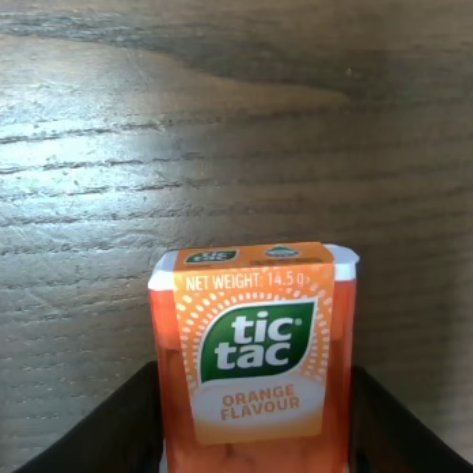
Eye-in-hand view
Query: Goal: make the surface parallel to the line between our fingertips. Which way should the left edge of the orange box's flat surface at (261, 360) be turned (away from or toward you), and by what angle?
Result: turn it 7° away from me
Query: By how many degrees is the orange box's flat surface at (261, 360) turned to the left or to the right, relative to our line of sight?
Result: 6° right
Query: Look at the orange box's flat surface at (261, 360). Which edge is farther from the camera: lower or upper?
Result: lower
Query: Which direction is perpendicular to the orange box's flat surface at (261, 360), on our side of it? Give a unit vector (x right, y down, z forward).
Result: [0.04, 0.21, -0.98]
